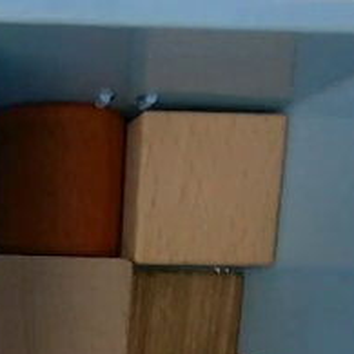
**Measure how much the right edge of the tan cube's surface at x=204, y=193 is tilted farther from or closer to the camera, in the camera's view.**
farther from the camera by 23°

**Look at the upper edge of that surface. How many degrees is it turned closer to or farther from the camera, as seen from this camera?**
farther from the camera by 5°

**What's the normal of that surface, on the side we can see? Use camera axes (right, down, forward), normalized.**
[0.35, -0.10, -0.93]

